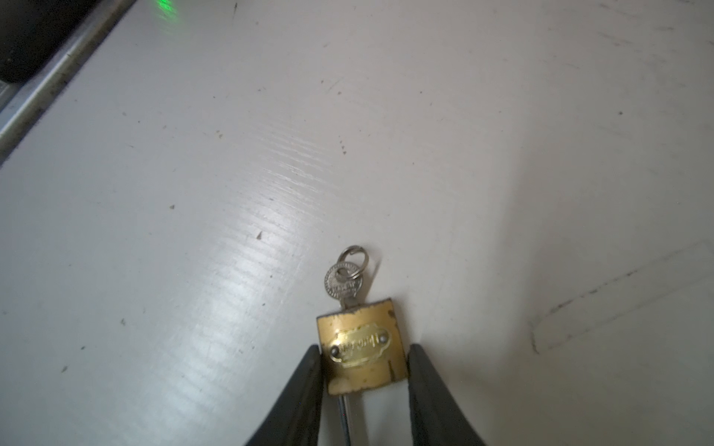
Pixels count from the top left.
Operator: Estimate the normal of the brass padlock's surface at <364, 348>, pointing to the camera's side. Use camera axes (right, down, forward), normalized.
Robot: [-0.07, -0.20, -0.98]
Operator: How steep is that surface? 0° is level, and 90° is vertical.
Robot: 2 degrees
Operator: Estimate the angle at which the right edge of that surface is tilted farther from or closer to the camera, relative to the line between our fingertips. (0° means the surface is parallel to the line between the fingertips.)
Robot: 2 degrees closer
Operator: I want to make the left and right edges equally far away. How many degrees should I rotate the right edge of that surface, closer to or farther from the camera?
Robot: turn it 2 degrees farther from the camera
